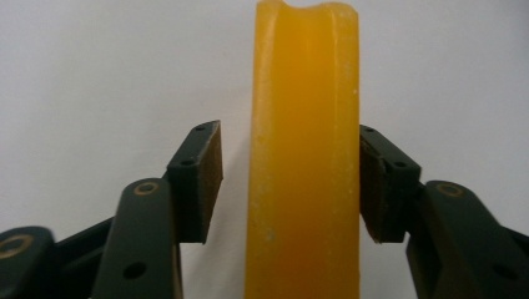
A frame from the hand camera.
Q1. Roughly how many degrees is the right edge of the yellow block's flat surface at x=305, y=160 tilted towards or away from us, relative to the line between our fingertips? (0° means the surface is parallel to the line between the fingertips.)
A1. Away from us by 2°.

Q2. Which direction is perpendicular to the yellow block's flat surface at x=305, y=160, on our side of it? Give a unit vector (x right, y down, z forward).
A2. (0.04, -0.13, -0.99)

